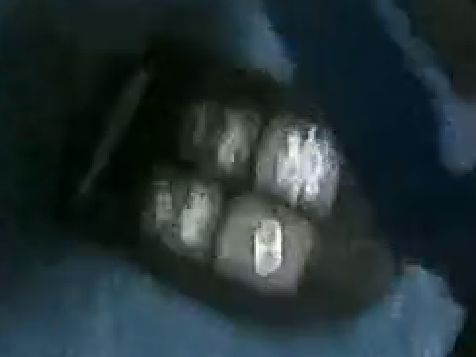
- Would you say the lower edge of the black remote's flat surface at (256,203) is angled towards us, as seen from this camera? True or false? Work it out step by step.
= Normal (right, down, forward): (0.57, 0.20, -0.80)
Result: false
